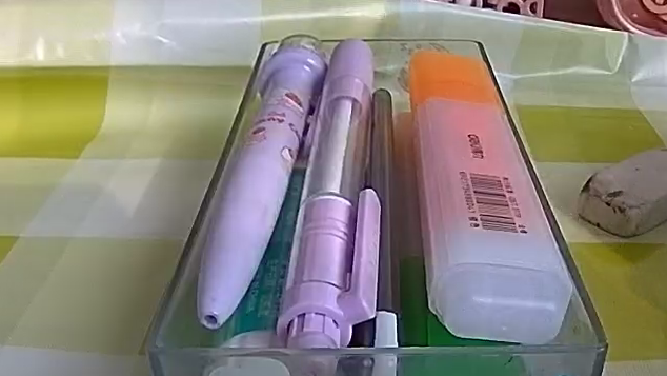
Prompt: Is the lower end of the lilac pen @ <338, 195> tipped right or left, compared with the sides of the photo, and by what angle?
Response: Left by 3 degrees.

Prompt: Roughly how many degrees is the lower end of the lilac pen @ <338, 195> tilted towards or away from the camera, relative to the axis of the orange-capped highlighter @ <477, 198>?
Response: 0 degrees.

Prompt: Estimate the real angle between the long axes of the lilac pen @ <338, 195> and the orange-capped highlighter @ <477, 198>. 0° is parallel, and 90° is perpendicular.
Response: 1 degree.

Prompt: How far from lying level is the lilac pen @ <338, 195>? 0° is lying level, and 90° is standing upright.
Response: 1 degree.

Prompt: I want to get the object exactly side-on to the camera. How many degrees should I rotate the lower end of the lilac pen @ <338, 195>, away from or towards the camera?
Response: Turn it away from the camera by 65 degrees.

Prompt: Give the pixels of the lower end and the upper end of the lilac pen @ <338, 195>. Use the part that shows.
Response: <332, 351> and <346, 39>

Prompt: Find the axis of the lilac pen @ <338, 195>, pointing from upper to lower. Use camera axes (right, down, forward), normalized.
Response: (-0.03, 0.48, -0.88)

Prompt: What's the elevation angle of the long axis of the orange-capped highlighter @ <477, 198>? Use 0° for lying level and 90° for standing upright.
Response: 1 degree.

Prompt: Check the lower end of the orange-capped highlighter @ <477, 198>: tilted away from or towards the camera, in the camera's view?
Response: Towards.

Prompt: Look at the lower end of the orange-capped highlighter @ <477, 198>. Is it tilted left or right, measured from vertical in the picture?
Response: Right.

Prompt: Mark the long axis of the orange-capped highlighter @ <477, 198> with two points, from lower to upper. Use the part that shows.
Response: <510, 352> and <441, 45>

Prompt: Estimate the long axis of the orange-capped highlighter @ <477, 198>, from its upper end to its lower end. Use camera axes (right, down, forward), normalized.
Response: (-0.05, 0.48, -0.88)

